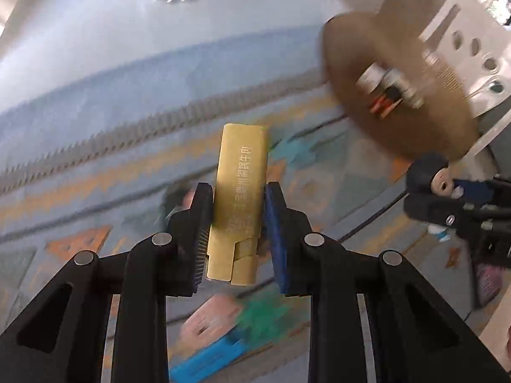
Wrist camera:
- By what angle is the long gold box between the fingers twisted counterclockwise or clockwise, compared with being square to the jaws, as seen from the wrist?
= 9° clockwise.
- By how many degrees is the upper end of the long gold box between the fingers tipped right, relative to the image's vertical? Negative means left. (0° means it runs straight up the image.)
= 7
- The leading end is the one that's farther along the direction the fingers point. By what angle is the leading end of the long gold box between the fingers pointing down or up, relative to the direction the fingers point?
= 52° up.
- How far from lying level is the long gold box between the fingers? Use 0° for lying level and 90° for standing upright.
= 11°.
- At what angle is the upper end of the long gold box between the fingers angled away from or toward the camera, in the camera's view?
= 5° away.
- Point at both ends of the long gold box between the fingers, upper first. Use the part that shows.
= [248, 124] and [228, 285]
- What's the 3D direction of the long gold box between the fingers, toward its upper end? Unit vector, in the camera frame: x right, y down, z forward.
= [0.10, -0.98, 0.14]
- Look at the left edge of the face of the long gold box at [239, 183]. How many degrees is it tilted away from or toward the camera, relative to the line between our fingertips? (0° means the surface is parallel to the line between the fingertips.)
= 1° away.
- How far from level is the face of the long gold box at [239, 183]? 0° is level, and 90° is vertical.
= 10°.
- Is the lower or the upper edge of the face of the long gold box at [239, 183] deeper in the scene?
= Upper.
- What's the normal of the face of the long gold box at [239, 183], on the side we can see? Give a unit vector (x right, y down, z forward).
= [0.06, -0.18, -0.98]
